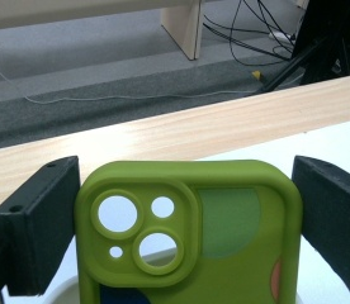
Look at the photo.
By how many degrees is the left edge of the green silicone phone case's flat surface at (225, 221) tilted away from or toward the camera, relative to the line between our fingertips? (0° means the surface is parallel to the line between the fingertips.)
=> 0 degrees
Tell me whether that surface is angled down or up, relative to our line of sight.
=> down
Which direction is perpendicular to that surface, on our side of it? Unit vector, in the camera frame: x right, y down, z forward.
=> x=0.04, y=0.09, z=-1.00
